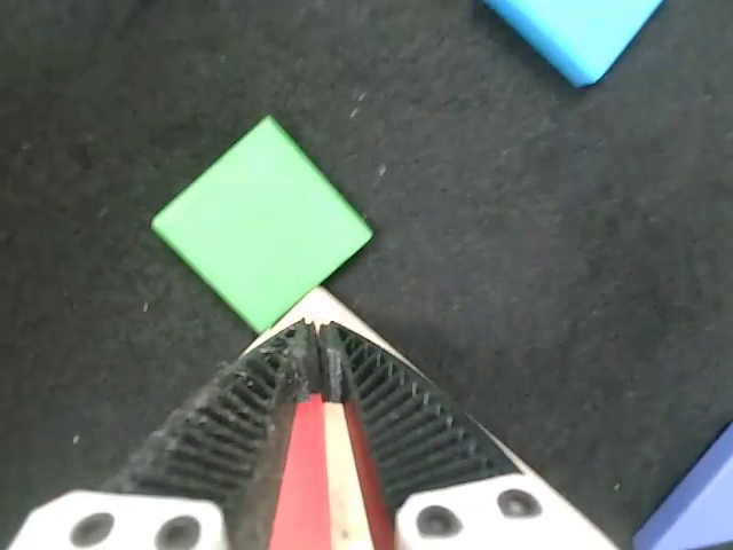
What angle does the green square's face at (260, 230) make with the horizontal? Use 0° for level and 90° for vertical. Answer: 0°
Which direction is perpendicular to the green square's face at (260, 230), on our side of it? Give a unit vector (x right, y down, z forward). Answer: [0.14, 0.19, -0.97]
